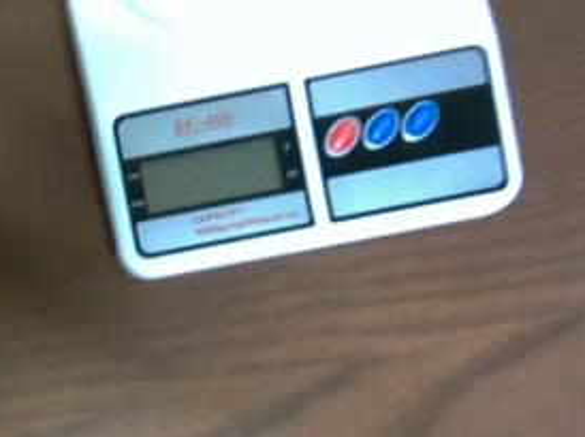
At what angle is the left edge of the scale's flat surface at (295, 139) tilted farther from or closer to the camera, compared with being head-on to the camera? closer to the camera by 21°
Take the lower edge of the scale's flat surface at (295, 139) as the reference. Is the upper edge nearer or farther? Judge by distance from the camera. farther
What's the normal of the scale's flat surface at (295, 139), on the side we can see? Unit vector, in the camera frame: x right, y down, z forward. (0.35, -0.21, -0.91)
